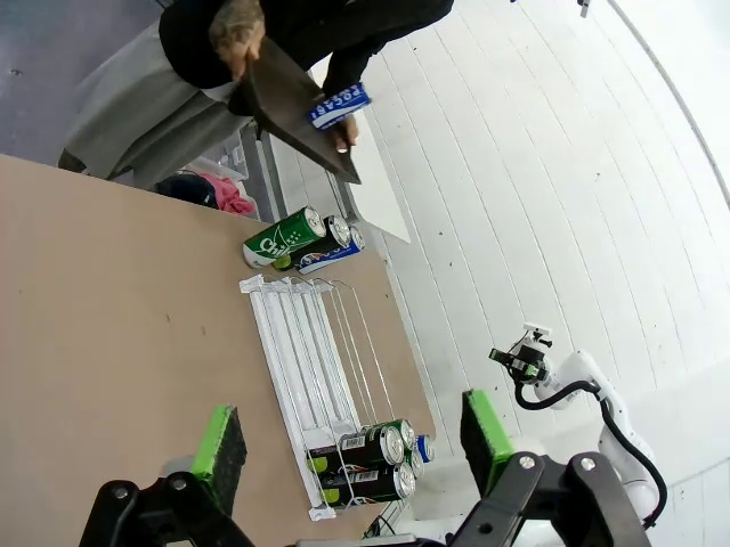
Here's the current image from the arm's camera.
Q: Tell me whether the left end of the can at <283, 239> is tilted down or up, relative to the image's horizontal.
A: down
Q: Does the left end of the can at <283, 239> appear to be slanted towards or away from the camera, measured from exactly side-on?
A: away
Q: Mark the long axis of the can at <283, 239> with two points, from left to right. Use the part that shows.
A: <245, 259> and <320, 219>
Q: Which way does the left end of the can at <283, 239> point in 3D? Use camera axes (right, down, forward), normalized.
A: [-0.86, 0.37, 0.36]
